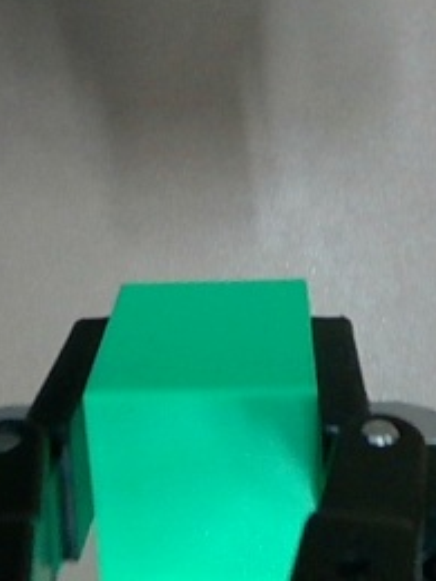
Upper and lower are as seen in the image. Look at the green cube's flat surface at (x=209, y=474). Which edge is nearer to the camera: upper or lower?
Upper.
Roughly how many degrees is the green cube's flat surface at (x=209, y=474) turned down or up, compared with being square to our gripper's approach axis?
0 degrees.
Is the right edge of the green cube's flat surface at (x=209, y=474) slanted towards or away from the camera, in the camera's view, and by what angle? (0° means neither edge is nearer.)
7 degrees towards.
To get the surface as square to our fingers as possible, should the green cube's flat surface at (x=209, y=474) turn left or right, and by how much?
Turn it 3 degrees right.
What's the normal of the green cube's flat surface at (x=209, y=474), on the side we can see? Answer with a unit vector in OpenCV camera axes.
[-0.09, 0.38, -0.92]
